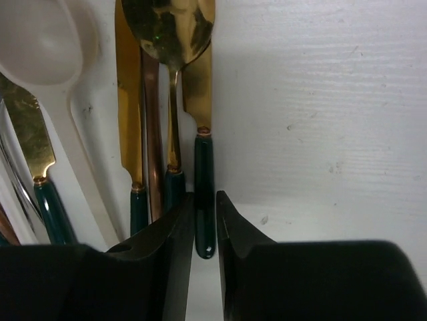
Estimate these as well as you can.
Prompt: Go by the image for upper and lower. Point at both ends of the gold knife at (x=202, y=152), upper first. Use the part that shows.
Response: (x=196, y=44) and (x=208, y=258)

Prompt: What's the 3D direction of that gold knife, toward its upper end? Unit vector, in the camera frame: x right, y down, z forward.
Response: [-0.03, -0.93, -0.37]

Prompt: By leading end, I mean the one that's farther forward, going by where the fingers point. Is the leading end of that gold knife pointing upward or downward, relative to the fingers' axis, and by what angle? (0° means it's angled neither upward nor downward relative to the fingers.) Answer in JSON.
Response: {"direction": "up", "degrees": 62}

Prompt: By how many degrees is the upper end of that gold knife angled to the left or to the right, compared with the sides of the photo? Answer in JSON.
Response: {"direction": "left", "degrees": 3}

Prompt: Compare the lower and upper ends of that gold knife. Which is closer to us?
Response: upper

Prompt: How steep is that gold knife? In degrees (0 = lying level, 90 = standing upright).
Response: 3 deg

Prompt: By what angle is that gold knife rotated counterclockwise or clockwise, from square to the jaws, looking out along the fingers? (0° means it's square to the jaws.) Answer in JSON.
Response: {"direction": "CCW", "degrees": 1}

